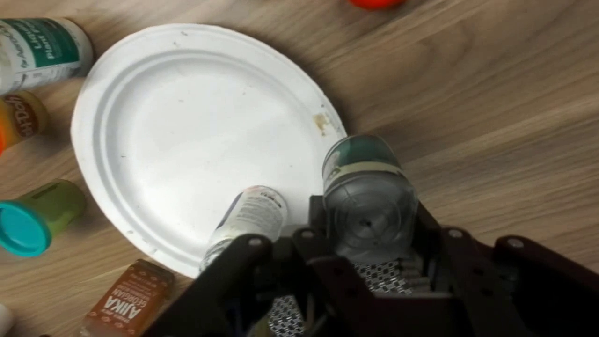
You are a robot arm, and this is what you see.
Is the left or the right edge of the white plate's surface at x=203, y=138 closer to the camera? the right edge
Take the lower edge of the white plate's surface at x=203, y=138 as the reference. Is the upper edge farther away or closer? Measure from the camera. closer
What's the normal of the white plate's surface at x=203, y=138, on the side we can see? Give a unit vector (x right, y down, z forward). [-0.16, 0.43, -0.89]
